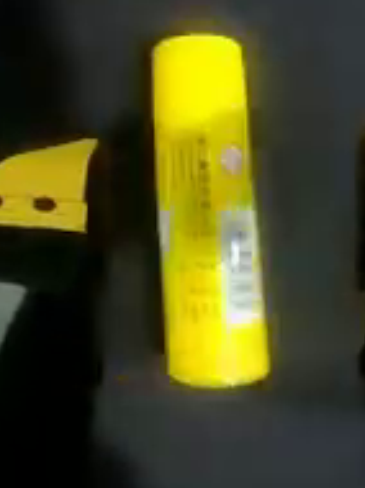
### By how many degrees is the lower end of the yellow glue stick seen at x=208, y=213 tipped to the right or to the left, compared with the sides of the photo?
5° right

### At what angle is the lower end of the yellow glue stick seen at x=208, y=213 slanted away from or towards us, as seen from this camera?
1° away

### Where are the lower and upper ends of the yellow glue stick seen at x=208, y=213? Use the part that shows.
x=224, y=387 and x=195, y=34

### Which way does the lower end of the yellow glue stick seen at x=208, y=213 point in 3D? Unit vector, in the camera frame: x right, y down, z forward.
x=0.06, y=1.00, z=0.08

